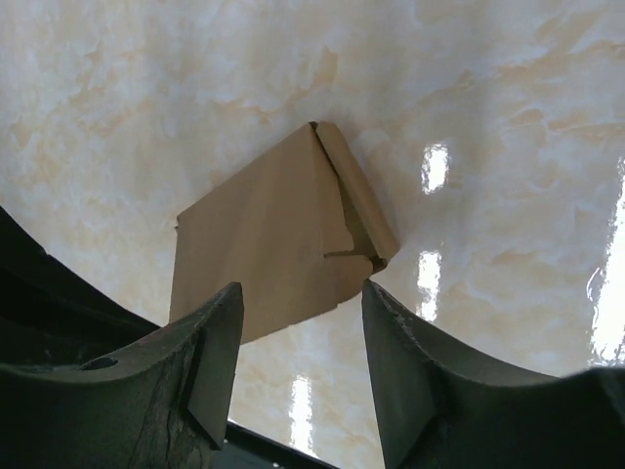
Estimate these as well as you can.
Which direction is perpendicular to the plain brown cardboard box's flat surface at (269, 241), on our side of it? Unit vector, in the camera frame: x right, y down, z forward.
[-0.65, -0.31, -0.69]
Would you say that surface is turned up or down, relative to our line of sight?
Up
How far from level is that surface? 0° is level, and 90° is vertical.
33 degrees
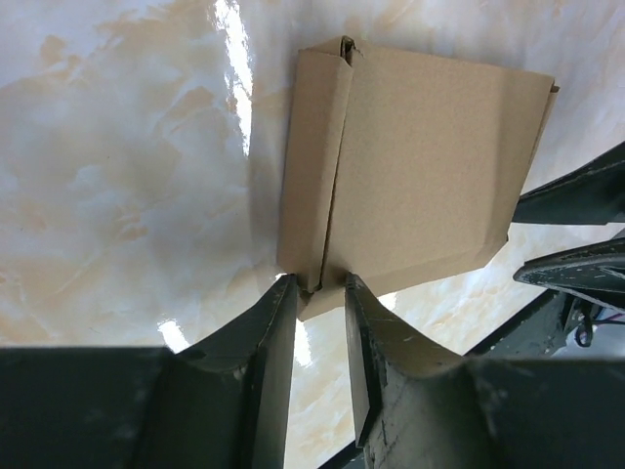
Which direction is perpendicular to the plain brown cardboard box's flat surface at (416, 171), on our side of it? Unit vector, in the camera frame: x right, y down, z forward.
[0.52, 0.41, -0.75]
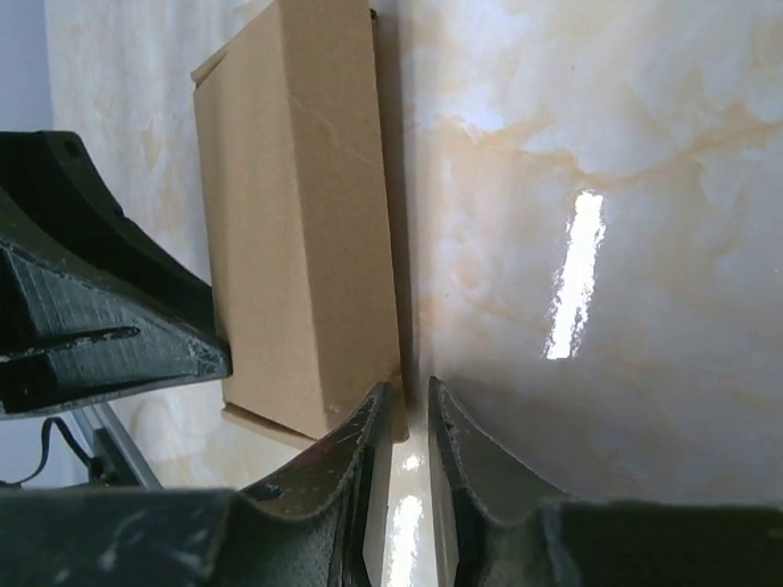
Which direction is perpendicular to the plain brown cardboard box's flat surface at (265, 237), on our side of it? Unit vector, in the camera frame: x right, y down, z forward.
[-0.81, 0.11, -0.57]
